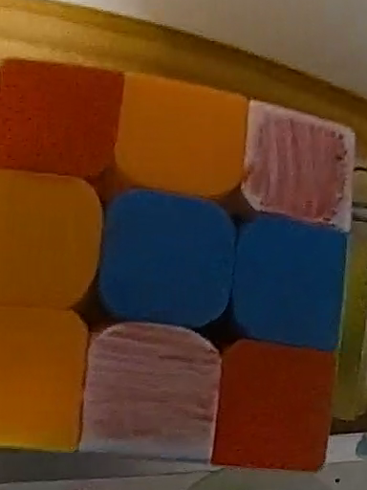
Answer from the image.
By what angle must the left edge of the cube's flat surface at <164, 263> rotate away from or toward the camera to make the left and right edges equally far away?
Turn it away from the camera by 13 degrees

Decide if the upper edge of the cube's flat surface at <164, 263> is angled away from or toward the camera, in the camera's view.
Away

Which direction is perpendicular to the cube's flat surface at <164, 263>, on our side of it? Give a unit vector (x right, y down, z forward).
[0.25, -0.18, -0.95]

